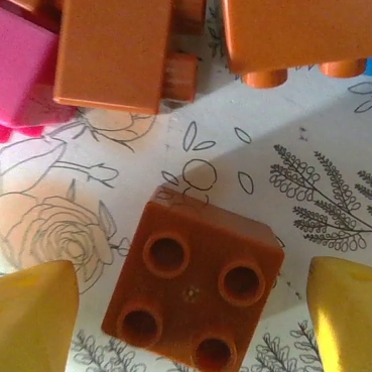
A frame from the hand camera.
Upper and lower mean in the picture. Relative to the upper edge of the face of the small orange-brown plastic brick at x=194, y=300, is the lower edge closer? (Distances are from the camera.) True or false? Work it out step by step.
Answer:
Normal (right, down, forward): x=-0.05, y=0.21, z=-0.98
Result: false
